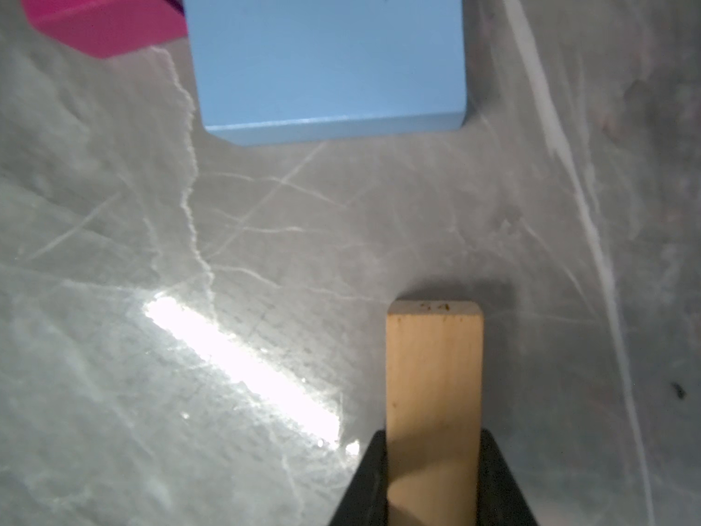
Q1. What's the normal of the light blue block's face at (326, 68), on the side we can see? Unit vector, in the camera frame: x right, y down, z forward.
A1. x=-0.18, y=0.12, z=-0.98

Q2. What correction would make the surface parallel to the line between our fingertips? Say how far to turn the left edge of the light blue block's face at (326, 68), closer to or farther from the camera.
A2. Turn it farther from the camera by 1 deg

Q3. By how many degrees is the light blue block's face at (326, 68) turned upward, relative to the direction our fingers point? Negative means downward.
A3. 18

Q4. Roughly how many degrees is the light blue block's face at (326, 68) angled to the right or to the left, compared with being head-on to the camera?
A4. Left by 14 deg

